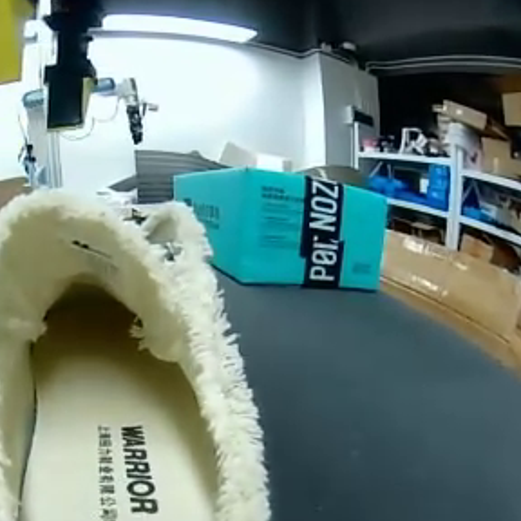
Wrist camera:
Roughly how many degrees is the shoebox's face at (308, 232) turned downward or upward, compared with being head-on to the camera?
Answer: Down by 9°.
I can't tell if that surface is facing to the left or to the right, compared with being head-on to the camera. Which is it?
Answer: Right.
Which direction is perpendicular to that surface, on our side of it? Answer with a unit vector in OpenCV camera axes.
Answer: x=0.43, y=0.20, z=-0.88
